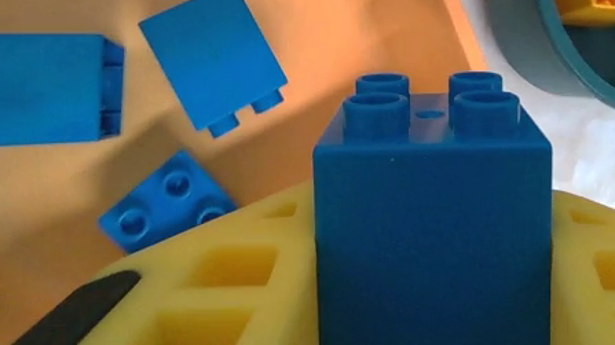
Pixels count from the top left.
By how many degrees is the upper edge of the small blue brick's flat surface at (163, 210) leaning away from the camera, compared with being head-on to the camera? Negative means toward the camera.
-4
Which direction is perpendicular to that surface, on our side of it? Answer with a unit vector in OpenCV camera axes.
(0.14, 0.02, -0.99)
